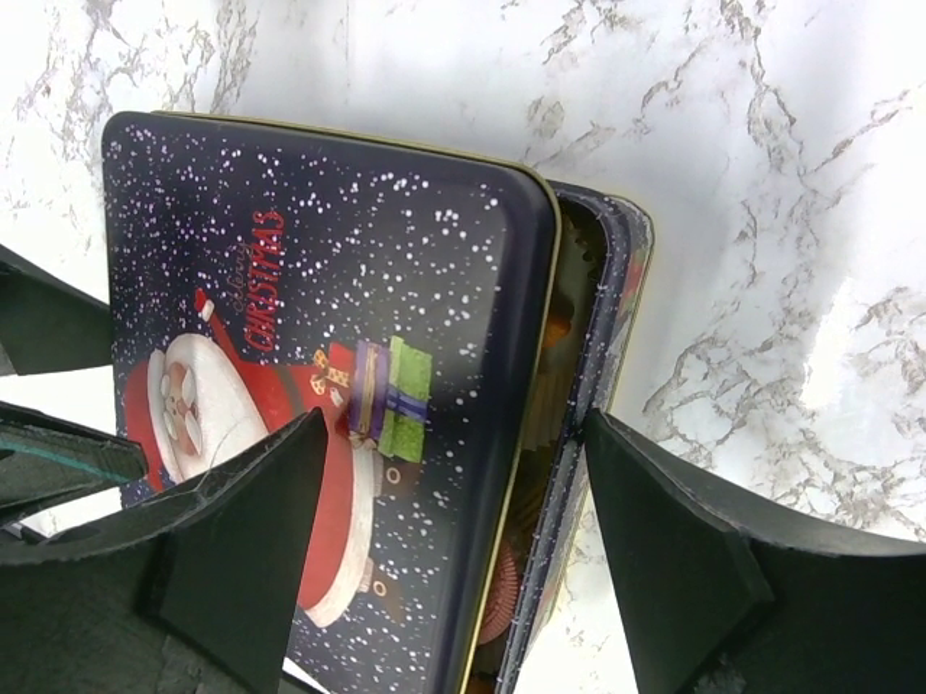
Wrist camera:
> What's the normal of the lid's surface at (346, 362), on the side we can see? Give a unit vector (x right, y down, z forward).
x=-0.52, y=0.17, z=-0.84
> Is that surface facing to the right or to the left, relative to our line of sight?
To the left
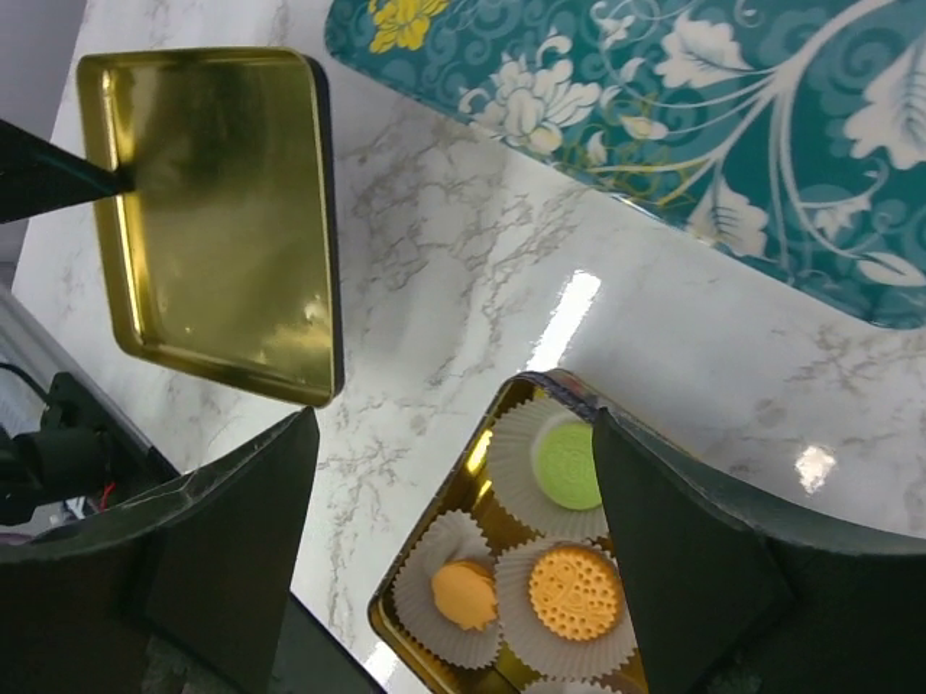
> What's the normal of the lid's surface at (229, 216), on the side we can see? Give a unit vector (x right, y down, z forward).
x=-0.44, y=0.31, z=-0.85
